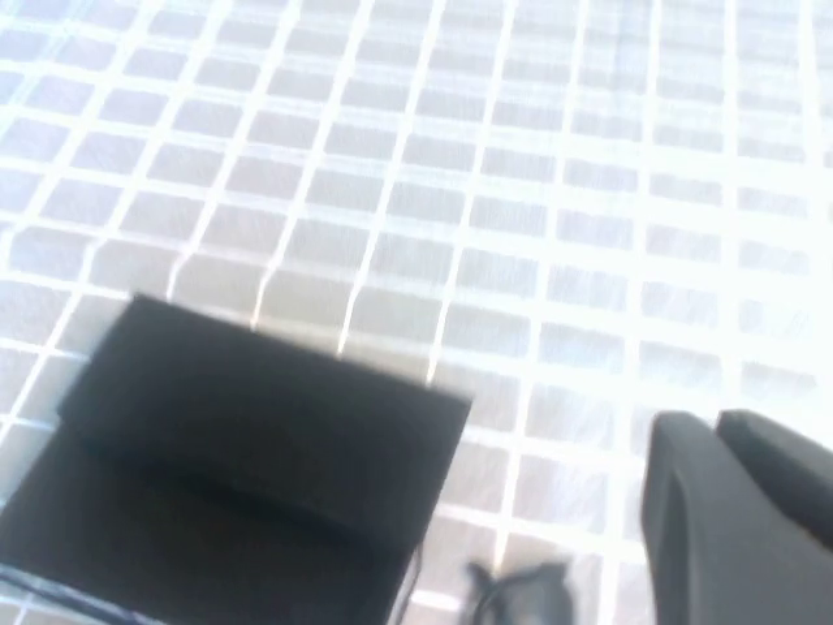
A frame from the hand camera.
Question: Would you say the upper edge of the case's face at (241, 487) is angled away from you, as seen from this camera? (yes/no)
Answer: yes

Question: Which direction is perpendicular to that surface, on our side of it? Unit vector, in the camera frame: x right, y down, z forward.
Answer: [0.00, -0.53, -0.85]

